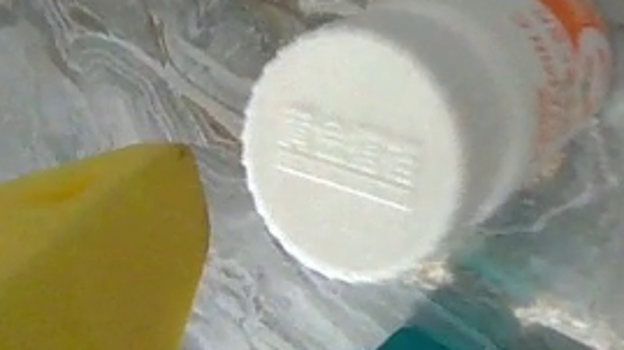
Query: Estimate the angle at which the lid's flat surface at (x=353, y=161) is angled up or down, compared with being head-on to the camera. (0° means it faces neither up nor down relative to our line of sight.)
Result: 19° down
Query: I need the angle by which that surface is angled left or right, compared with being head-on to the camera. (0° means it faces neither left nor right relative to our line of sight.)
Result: 32° left
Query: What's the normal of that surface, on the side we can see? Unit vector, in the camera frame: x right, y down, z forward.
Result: [-0.54, 0.28, -0.79]
